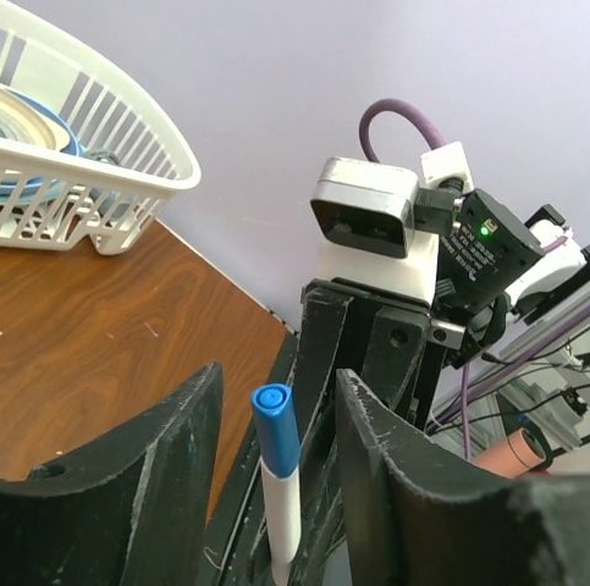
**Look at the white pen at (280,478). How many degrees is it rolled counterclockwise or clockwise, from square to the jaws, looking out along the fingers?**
Counterclockwise by 1 degree.

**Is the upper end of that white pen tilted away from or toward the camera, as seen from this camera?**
Toward the camera.

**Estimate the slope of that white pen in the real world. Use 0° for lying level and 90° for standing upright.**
51 degrees.

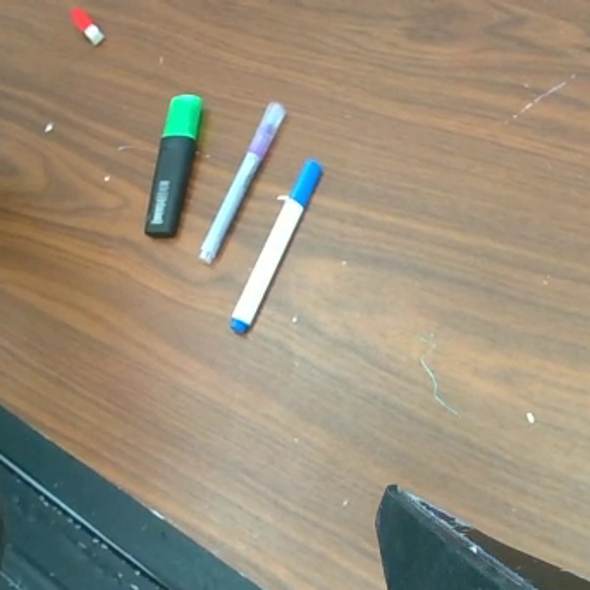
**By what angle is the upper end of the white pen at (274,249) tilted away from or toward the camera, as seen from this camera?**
Away from the camera by 16 degrees.

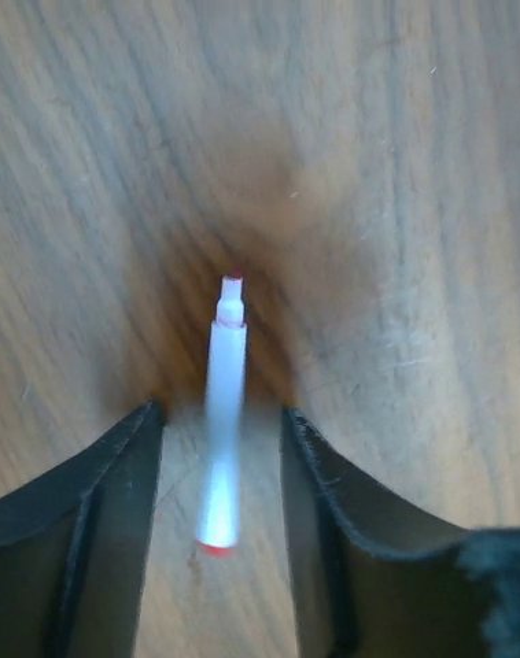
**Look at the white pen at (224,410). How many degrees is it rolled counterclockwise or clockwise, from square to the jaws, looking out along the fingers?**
Clockwise by 3 degrees.

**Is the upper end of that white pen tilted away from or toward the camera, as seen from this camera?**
Toward the camera.

